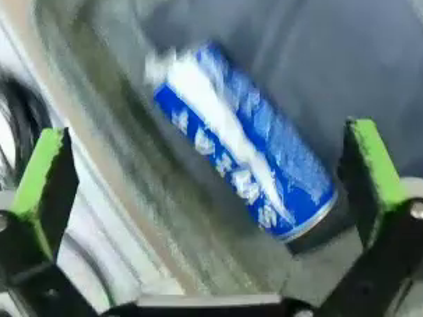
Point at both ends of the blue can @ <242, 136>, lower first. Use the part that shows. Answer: <317, 223> and <169, 48>
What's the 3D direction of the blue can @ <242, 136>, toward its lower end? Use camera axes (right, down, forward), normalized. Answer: x=0.64, y=0.75, z=0.18
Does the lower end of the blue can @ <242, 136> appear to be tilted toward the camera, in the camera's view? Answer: No.
